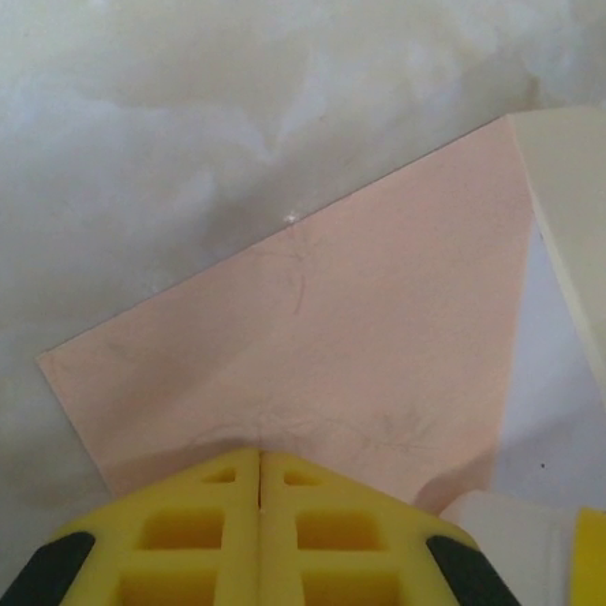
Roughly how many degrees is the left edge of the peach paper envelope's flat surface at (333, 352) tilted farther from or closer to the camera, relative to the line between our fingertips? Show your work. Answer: Normal (right, down, forward): x=0.43, y=-0.05, z=-0.90
Line between the fingertips: x=1.00, y=0.00, z=0.08
Result: 21° closer.
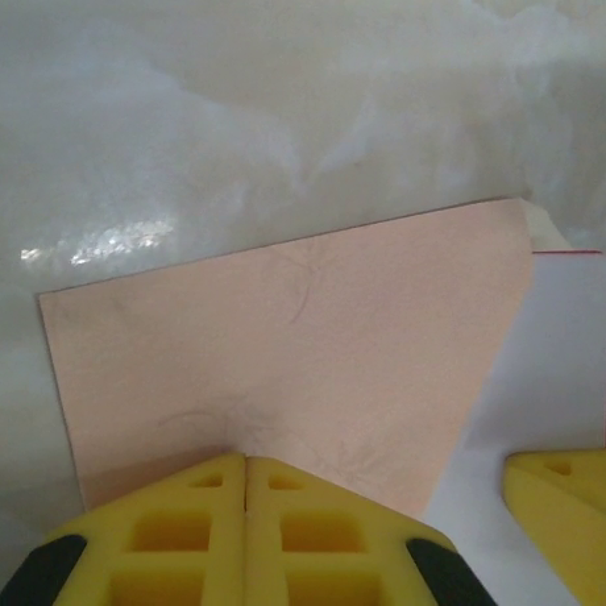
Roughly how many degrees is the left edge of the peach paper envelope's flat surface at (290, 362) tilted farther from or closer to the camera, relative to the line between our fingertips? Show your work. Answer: Normal (right, down, forward): x=0.59, y=0.08, z=-0.81
Line between the fingertips: x=0.99, y=0.00, z=0.11
Result: 30° closer.
